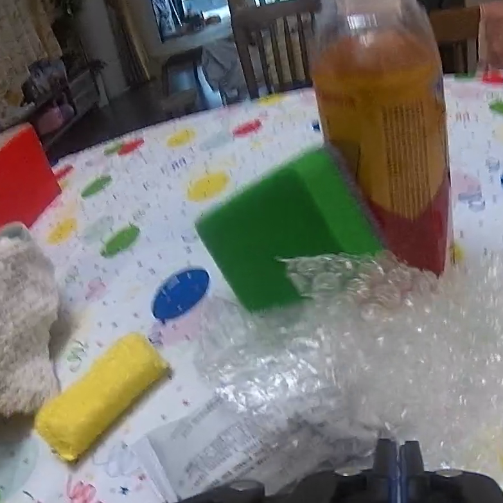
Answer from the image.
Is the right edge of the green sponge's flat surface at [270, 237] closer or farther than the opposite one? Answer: closer
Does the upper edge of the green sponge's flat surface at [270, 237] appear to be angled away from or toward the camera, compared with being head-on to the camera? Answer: toward
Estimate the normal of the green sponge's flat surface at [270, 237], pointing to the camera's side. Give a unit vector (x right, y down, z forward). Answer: x=-0.65, y=0.48, z=-0.59
